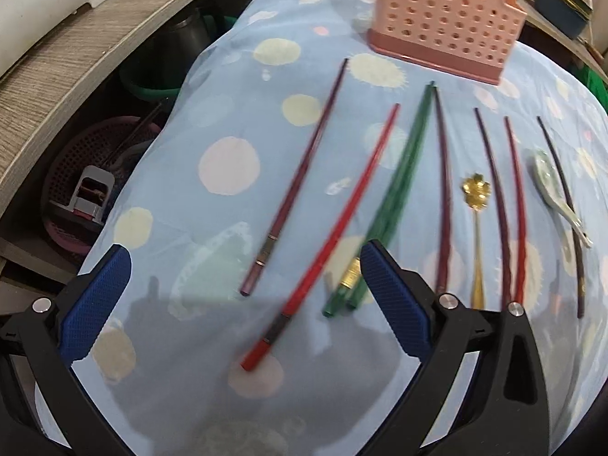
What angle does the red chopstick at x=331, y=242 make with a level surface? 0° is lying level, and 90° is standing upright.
1 degree.
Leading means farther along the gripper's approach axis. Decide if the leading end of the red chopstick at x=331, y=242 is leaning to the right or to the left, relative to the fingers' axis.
To the right.
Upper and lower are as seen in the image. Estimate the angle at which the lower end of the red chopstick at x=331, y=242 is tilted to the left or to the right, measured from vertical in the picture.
30 degrees to the left.
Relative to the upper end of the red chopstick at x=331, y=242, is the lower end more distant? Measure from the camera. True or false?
False.
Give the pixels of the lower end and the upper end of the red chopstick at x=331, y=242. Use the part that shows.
x=244, y=369 and x=397, y=103
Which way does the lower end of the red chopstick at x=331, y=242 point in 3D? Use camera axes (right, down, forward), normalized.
(-0.50, 0.79, -0.37)
